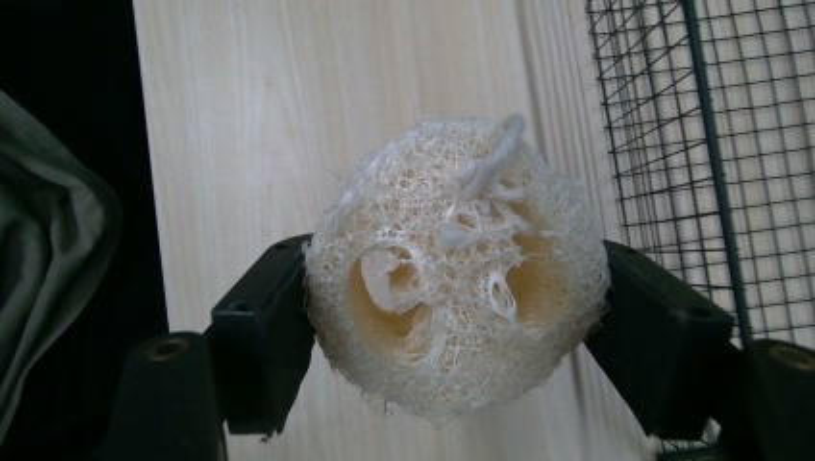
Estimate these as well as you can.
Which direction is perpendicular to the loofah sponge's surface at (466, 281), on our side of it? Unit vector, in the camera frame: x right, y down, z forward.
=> x=0.03, y=0.17, z=-0.98
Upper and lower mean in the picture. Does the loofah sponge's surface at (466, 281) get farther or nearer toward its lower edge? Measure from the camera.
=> Farther.
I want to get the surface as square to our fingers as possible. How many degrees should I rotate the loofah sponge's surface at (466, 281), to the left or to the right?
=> Turn it left by 2°.
